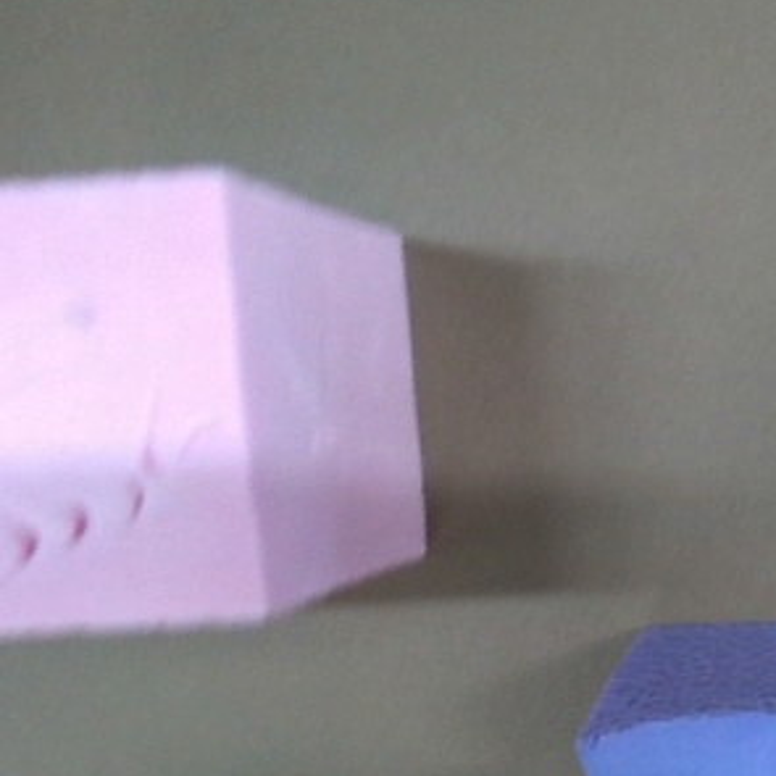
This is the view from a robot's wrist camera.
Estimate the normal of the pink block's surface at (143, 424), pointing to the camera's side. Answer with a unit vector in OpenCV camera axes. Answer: [-0.39, 0.00, -0.92]
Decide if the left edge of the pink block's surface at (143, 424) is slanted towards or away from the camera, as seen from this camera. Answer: away from the camera
